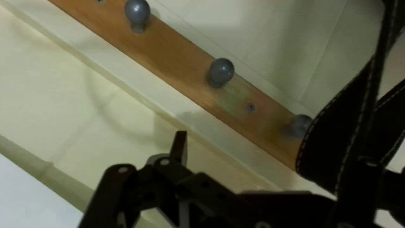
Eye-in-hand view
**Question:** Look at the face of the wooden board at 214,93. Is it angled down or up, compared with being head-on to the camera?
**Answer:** up

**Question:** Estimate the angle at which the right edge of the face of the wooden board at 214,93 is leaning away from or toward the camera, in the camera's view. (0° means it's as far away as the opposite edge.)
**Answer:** 12 degrees away

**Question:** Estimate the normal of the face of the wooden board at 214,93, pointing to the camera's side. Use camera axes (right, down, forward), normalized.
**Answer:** x=0.15, y=-0.22, z=-0.96

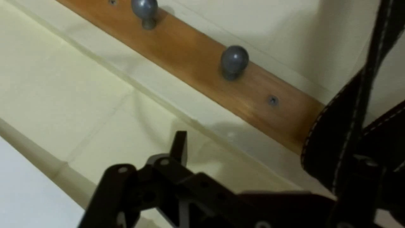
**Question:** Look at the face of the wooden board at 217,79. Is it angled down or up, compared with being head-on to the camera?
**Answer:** up

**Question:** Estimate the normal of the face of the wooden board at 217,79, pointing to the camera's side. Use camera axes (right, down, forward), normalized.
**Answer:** x=-0.05, y=-0.26, z=-0.97

